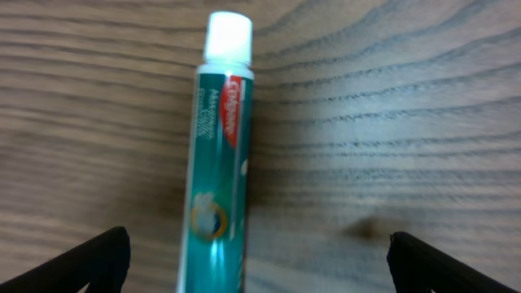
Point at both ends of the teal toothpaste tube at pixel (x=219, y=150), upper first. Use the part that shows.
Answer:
(x=229, y=12) and (x=209, y=292)
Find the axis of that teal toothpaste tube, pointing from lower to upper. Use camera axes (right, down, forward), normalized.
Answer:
[0.09, -0.99, -0.10]
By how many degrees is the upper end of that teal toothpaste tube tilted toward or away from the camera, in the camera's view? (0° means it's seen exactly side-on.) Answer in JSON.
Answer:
{"direction": "toward", "degrees": 10}
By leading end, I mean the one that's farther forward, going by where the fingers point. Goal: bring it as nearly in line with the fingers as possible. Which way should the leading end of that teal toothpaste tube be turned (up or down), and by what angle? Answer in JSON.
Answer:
{"turn": "down", "degrees": 70}
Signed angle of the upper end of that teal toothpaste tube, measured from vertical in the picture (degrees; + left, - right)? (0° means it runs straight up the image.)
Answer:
-4
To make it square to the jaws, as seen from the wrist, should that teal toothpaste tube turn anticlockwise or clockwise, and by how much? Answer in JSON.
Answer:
{"turn": "anticlockwise", "degrees": 5}
